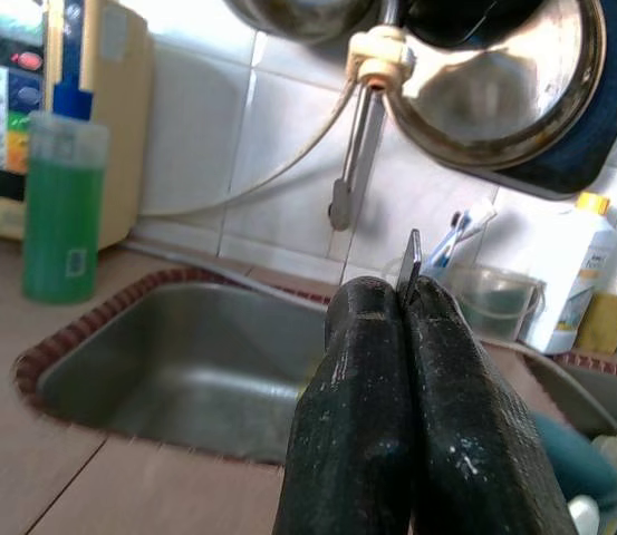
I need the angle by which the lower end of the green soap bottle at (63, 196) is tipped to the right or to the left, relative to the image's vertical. left by 5°
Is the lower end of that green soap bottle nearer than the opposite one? no
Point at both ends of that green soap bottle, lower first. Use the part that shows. (54, 303) and (73, 86)
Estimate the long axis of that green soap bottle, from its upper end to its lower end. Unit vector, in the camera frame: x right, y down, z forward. [-0.19, 0.95, 0.23]
